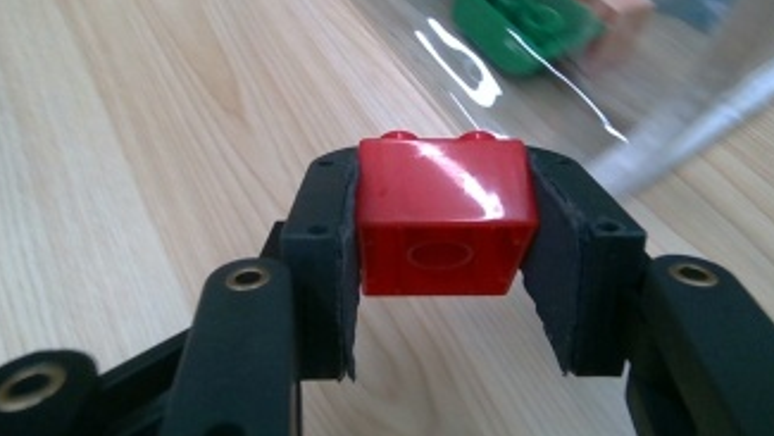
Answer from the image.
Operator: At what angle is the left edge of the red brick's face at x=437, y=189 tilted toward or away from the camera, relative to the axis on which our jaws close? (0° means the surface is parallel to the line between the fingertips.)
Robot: Toward the camera by 2 degrees
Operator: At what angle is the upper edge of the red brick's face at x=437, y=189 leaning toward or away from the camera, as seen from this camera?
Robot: Away from the camera by 37 degrees
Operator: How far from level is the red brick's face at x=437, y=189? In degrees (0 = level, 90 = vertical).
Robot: 5 degrees
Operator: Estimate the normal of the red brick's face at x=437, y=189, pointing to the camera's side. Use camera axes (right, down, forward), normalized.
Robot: x=0.02, y=-0.55, z=-0.83
